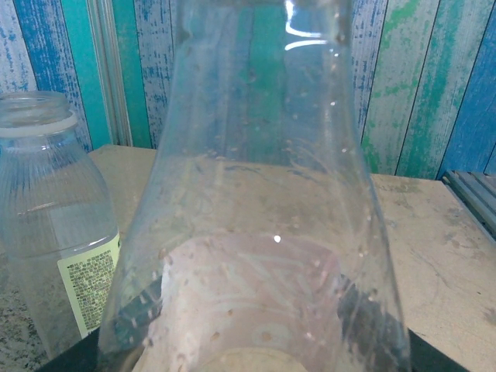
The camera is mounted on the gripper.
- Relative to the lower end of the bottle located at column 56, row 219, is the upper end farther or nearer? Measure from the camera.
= nearer
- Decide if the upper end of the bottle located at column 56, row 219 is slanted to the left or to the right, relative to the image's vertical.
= left
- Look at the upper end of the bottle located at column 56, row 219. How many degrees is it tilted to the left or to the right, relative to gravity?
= right by 7°
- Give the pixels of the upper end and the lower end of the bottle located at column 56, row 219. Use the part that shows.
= column 38, row 91 and column 76, row 349
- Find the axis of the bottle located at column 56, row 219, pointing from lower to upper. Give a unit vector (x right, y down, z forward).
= [0.05, -0.96, -0.28]
